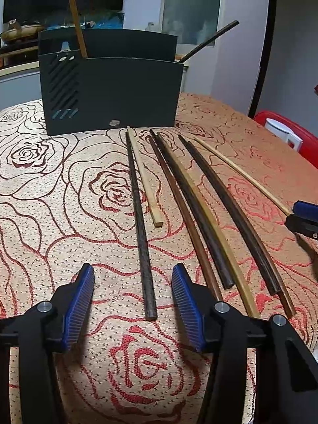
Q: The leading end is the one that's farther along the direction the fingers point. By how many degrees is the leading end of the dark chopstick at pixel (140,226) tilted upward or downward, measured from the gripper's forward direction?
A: up by 32 degrees
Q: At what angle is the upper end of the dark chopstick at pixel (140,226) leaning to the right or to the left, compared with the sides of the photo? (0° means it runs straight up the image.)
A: left by 7 degrees
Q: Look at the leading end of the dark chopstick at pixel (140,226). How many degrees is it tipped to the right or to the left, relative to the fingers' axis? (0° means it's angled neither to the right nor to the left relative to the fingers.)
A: left by 4 degrees
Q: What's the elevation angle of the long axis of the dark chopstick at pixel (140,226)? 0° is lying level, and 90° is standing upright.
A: 0 degrees
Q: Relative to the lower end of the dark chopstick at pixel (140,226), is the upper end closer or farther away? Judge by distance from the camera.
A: farther away
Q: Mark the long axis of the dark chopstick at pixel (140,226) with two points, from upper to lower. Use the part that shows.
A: (127,131) and (151,320)
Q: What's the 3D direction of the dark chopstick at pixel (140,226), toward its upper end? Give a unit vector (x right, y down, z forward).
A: x=-0.16, y=-0.71, z=0.69
